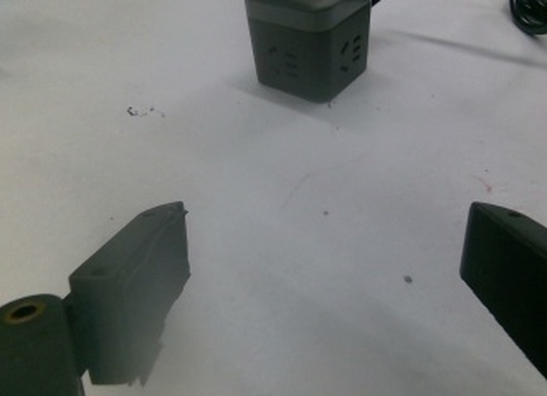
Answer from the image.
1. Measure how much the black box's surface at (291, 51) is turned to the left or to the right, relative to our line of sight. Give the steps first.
Normal (right, down, forward): x=-0.62, y=0.64, z=-0.46
Result: 40° to the left
